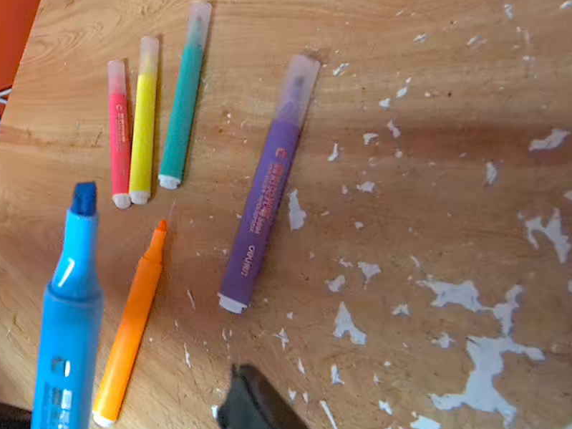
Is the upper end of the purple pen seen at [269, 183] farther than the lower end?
yes
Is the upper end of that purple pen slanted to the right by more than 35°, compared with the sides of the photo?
no
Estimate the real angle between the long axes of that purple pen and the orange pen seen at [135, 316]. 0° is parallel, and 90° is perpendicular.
1°
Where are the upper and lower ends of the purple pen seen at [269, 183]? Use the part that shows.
[306, 55] and [231, 311]
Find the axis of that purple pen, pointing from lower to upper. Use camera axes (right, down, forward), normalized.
[0.30, -0.95, 0.10]
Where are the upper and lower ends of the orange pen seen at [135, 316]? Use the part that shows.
[164, 219] and [101, 426]
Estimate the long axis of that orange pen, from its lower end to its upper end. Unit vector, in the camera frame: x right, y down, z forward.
[0.28, -0.95, 0.11]
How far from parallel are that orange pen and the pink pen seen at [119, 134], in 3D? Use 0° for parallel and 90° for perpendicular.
34°
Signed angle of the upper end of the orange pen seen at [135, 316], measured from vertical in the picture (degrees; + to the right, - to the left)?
17
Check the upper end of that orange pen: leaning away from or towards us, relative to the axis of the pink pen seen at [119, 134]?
towards us
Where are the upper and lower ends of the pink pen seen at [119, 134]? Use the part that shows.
[116, 60] and [121, 208]
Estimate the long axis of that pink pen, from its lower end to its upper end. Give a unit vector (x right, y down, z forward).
[-0.19, -0.88, 0.44]
